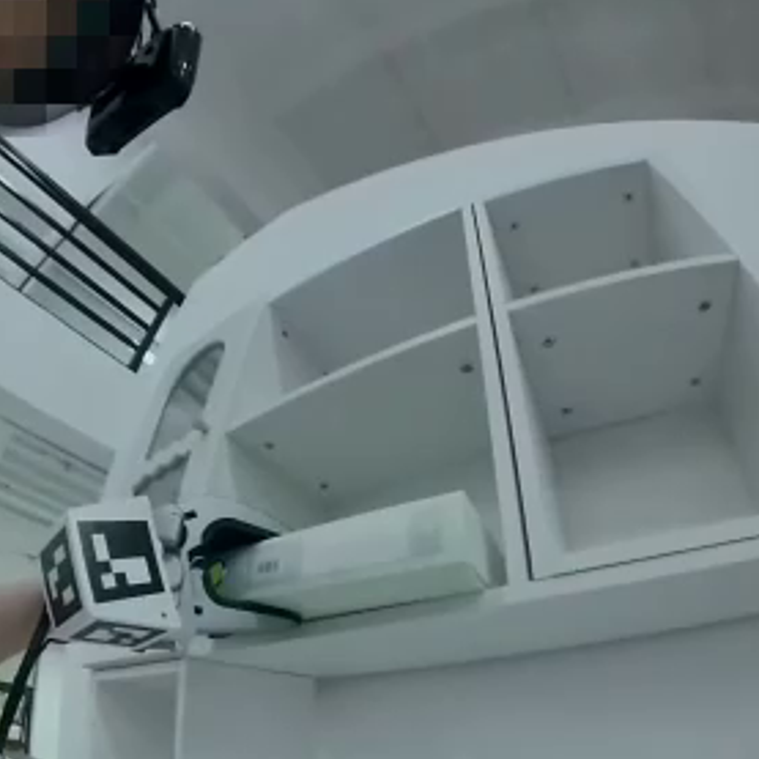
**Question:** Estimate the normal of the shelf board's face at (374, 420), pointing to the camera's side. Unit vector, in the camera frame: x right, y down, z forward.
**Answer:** [-0.06, 0.67, -0.74]

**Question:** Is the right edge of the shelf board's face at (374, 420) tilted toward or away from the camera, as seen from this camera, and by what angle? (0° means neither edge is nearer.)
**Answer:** Toward by 5°

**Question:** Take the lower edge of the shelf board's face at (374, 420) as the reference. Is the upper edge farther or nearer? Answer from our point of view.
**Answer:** Nearer

